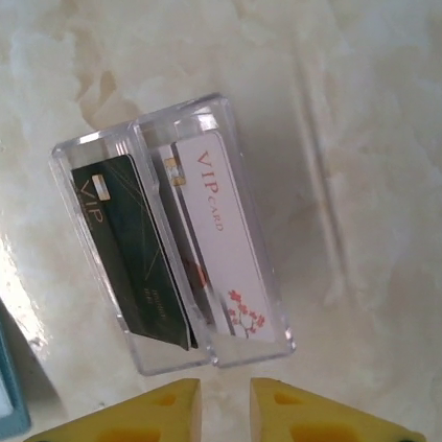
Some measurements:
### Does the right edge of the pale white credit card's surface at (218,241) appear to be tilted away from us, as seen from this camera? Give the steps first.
Normal (right, down, forward): x=-0.56, y=0.34, z=-0.76
Result: Nope

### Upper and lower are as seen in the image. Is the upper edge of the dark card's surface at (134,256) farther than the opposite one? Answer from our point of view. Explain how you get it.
Normal (right, down, forward): x=-0.65, y=0.34, z=-0.68
Result: Nope

